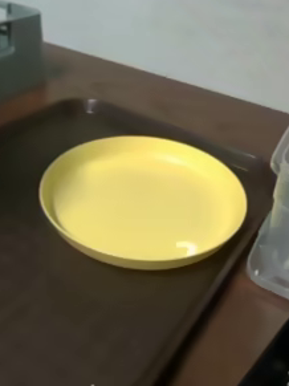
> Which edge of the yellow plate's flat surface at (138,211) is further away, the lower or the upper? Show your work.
Normal (right, down, forward): x=0.06, y=-0.78, z=-0.62
Result: Upper.
